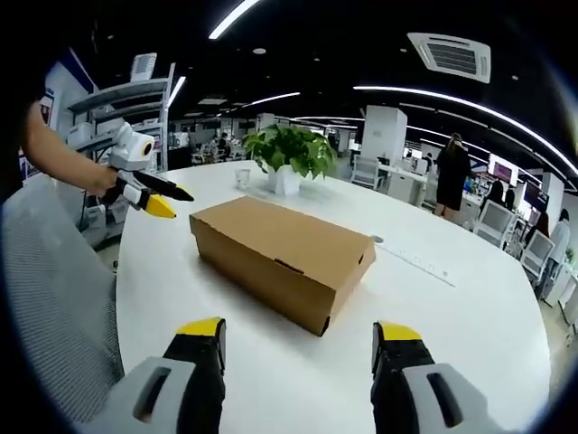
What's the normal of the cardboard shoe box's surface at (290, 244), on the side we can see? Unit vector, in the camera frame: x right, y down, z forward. [0.06, -0.92, -0.38]
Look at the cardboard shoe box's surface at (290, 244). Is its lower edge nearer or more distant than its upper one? Nearer
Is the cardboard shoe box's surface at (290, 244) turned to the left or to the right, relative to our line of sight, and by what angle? Right by 7 deg
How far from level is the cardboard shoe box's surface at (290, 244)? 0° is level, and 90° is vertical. 0 deg
